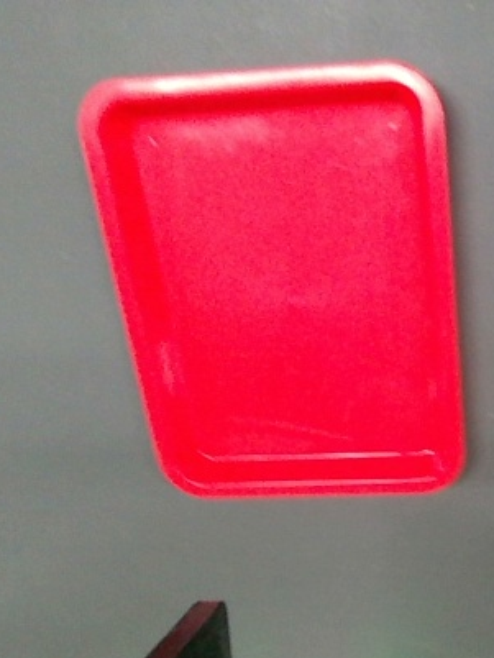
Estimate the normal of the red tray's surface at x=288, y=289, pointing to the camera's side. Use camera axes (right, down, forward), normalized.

(-0.34, 0.25, -0.91)

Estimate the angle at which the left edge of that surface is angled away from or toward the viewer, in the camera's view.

Away from the viewer by 17 deg.

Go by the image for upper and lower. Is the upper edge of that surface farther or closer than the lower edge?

Closer.

